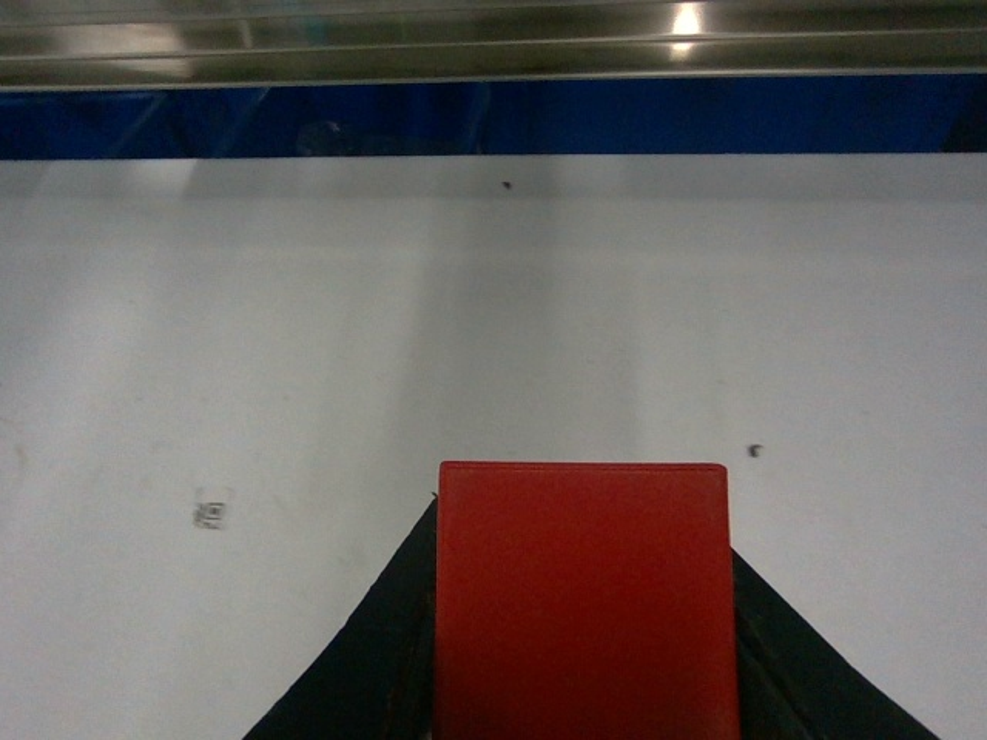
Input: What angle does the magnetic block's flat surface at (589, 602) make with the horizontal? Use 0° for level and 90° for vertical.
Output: 20°
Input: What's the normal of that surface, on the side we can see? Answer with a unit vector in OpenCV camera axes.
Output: [-0.05, -0.18, -0.98]
